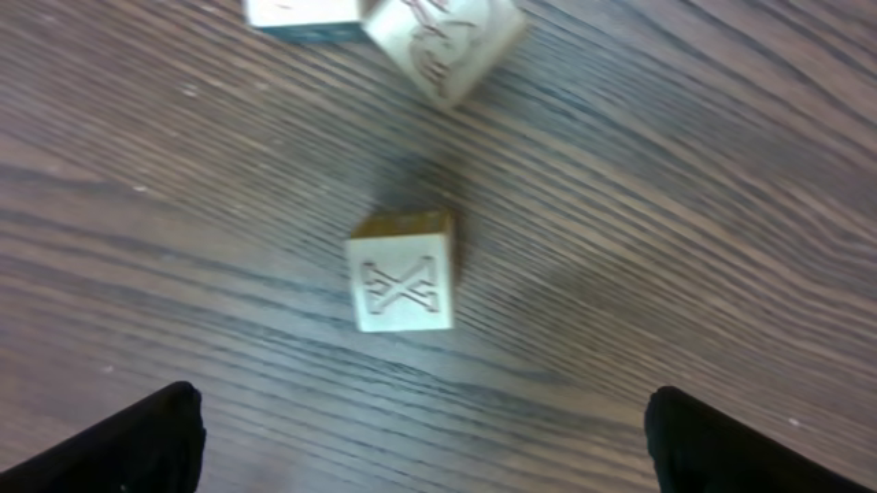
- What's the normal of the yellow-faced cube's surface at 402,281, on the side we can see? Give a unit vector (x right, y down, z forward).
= x=-0.09, y=0.26, z=-0.96
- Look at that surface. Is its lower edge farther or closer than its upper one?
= Farther
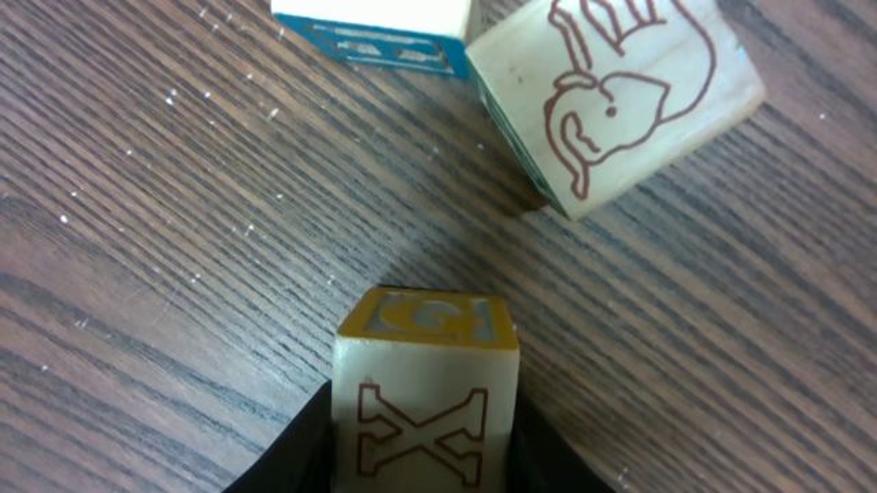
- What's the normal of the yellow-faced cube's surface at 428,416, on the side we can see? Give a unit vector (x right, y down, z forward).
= x=-0.04, y=0.10, z=-0.99
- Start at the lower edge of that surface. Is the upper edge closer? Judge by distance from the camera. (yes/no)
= Yes
